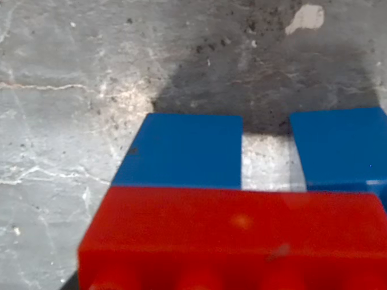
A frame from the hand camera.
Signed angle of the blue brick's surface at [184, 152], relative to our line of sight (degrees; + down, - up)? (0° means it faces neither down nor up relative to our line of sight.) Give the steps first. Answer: Normal (right, down, forward): (-0.02, -0.84, -0.54)
Result: -56
